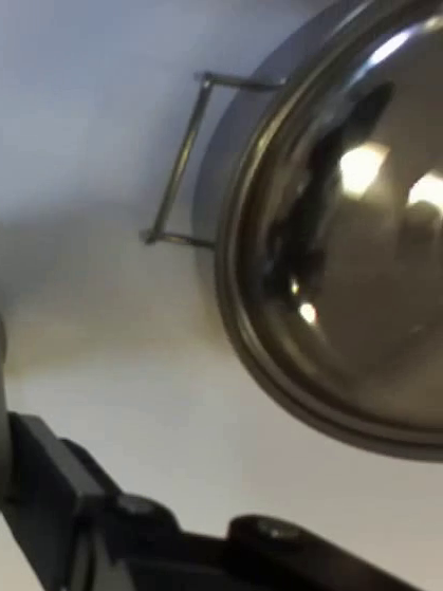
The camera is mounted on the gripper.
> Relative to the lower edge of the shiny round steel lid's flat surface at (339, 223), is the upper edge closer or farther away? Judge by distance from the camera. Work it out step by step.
Normal (right, down, forward): (0.32, 0.43, -0.84)
Result: closer
